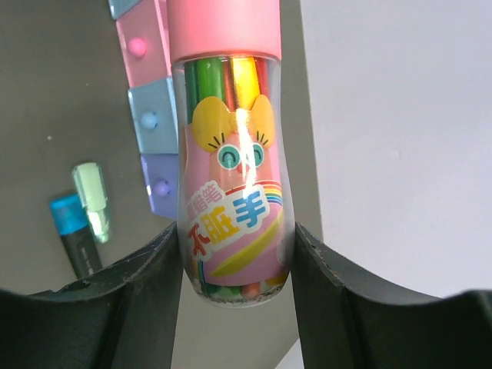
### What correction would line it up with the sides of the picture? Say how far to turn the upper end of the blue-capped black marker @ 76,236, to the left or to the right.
turn it 19 degrees right

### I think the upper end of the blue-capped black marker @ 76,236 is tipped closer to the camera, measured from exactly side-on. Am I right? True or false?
true

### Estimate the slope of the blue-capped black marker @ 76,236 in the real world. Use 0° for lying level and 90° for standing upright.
1 degree

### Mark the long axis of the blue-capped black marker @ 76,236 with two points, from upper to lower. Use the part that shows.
62,197 and 90,275

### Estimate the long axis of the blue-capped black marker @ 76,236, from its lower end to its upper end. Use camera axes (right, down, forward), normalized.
[-0.16, -0.95, -0.27]

